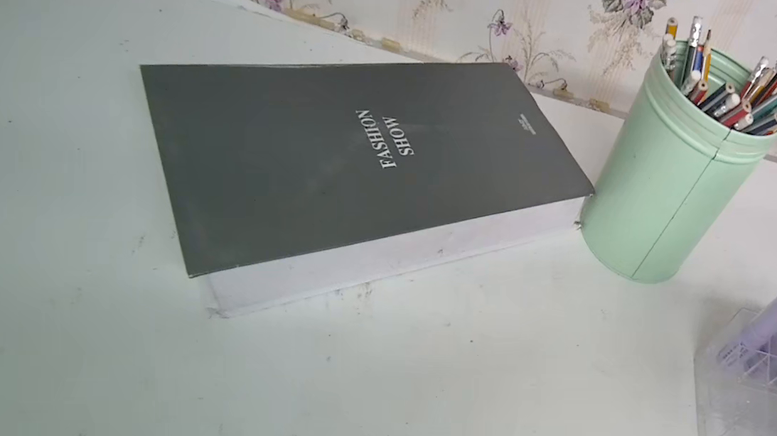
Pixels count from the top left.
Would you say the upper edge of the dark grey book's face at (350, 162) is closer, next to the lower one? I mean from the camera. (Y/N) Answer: N
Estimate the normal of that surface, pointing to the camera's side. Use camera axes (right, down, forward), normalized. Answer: (0.05, -0.67, -0.74)
